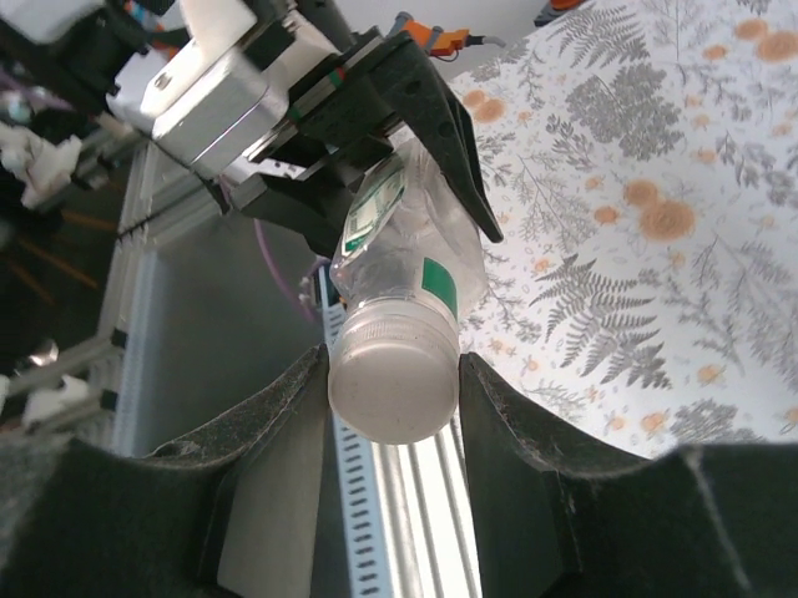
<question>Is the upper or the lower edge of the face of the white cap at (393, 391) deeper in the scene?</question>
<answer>Lower.</answer>
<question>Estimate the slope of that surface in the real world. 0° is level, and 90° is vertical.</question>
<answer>60 degrees.</answer>
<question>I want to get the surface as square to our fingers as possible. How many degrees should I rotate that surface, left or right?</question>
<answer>Turn it right by 2 degrees.</answer>
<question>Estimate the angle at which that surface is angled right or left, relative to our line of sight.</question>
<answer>Left by 4 degrees.</answer>
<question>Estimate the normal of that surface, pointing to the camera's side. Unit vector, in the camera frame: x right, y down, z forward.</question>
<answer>x=-0.05, y=0.46, z=-0.89</answer>
